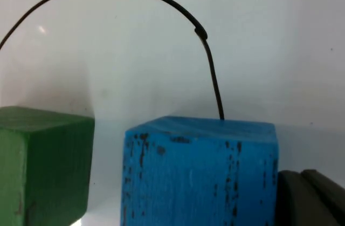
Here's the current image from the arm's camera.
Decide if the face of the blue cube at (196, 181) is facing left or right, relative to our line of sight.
Left.

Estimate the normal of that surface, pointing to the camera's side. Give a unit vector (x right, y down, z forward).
x=-0.24, y=0.03, z=-0.97

